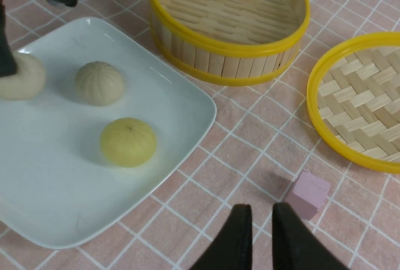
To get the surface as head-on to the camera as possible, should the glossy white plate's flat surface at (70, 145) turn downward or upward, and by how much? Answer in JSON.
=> {"turn": "down", "degrees": 32}
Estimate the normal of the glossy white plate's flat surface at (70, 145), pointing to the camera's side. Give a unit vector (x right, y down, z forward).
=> (0.08, -0.54, -0.84)
